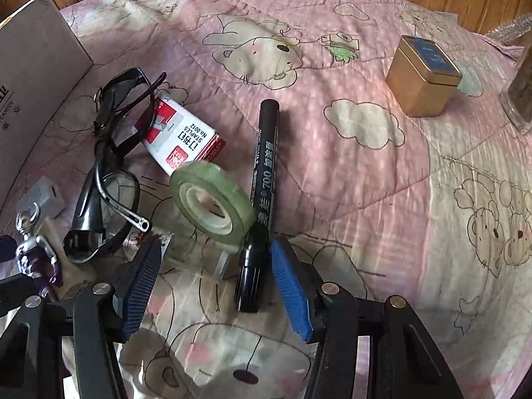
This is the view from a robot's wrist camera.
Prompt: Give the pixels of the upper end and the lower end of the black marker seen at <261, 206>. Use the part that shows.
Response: <269, 99> and <247, 312>

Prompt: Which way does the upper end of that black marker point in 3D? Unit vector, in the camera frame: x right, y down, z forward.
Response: [0.08, -0.93, 0.36]

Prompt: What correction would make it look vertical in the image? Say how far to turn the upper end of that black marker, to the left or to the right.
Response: Turn it 6° left.

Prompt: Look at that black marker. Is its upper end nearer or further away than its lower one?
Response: Further away.

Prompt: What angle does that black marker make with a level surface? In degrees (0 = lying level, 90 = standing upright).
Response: 1°.

